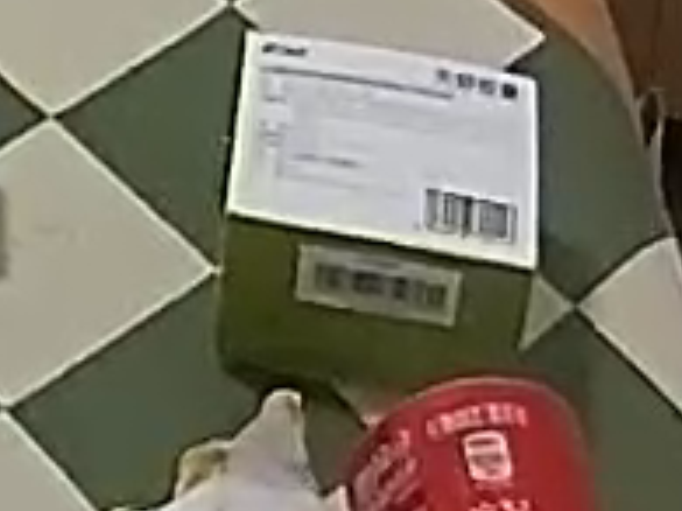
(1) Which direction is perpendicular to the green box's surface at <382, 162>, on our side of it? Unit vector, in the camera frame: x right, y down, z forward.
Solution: (0.10, -0.65, -0.75)
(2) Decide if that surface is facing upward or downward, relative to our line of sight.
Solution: upward
